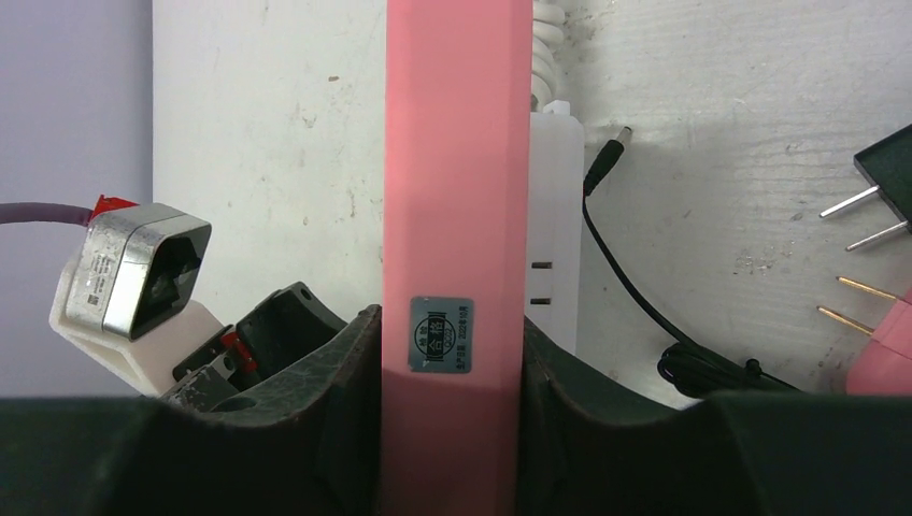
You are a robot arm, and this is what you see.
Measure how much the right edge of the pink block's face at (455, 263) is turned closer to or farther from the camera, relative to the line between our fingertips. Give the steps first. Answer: Normal (right, down, forward): x=-0.04, y=0.05, z=-1.00
Line between the fingertips: x=1.00, y=0.00, z=0.01
Result: Closer by 3°.
